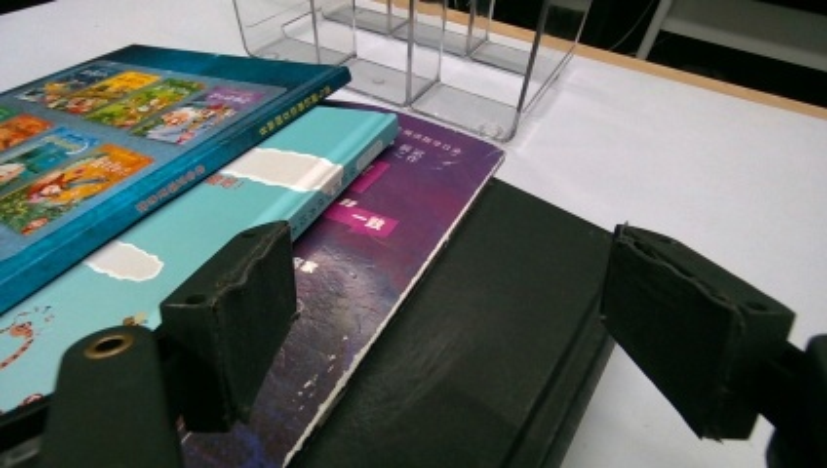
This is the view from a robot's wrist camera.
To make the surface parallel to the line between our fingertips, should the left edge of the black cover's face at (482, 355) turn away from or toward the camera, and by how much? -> turn it away from the camera by 3 degrees
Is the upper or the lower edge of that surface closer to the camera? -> lower
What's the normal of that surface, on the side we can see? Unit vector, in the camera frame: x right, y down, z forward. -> (0.05, -0.67, -0.74)
